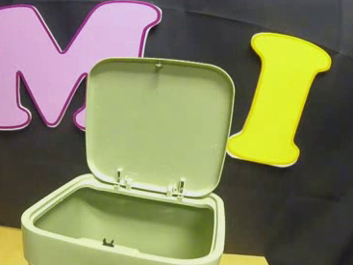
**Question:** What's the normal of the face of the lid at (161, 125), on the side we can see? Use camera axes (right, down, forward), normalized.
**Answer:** x=-0.19, y=0.19, z=-0.96

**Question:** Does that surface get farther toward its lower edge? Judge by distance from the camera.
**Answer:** yes

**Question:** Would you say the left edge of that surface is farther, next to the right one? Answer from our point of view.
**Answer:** yes

